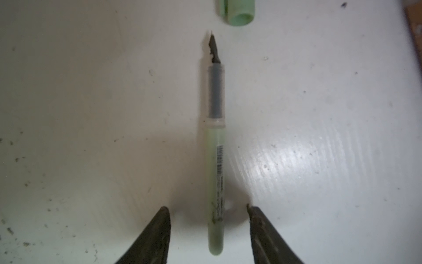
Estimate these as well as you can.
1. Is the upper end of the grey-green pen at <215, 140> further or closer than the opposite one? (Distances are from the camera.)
closer
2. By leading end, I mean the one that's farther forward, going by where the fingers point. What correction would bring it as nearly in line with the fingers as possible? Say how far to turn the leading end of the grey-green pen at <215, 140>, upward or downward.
turn it down by 72 degrees
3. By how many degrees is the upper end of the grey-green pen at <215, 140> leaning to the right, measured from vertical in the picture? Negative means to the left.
0
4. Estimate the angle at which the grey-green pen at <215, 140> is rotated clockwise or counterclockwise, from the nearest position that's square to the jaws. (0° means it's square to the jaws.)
0 degrees
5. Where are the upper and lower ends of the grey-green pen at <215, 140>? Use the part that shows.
<215, 33> and <215, 255>
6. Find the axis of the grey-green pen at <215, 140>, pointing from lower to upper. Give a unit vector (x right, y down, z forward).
(-0.01, -0.99, -0.15)
